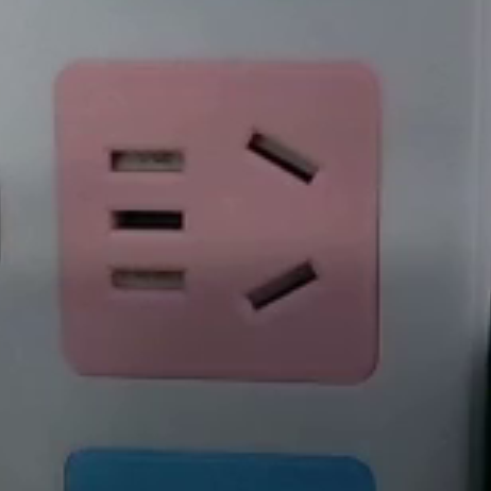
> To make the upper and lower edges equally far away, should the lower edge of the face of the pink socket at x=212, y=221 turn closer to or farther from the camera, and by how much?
turn it 11° closer to the camera
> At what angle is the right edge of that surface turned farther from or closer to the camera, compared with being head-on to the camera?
5° closer to the camera
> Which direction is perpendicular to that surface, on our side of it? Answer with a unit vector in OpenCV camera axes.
x=-0.06, y=0.21, z=-0.98
